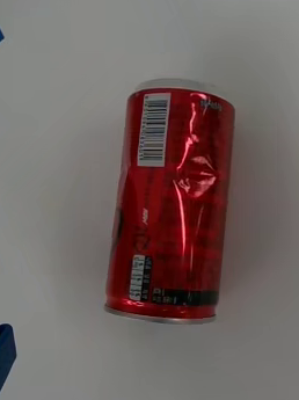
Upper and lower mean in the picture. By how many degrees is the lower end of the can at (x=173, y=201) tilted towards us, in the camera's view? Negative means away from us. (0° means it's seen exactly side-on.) 6
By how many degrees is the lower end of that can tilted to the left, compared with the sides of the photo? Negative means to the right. 5
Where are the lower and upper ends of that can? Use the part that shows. (x=162, y=321) and (x=185, y=80)
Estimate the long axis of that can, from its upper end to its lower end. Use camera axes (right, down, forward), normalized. [-0.10, 0.99, -0.10]
